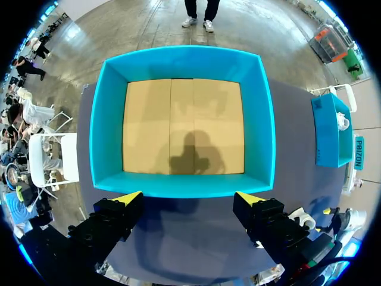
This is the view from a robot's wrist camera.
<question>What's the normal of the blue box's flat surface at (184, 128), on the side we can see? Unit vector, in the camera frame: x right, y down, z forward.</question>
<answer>(0.02, -0.02, -1.00)</answer>
